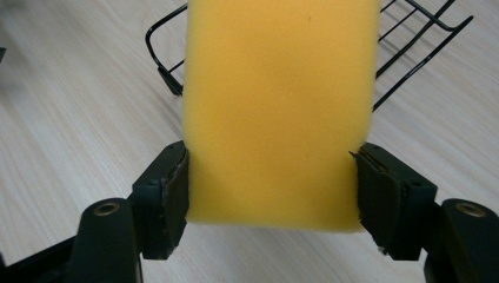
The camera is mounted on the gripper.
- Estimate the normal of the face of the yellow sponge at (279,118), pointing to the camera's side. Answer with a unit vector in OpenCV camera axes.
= (-0.05, 0.08, -1.00)
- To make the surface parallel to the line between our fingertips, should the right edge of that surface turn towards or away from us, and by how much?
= turn it 3° away from us
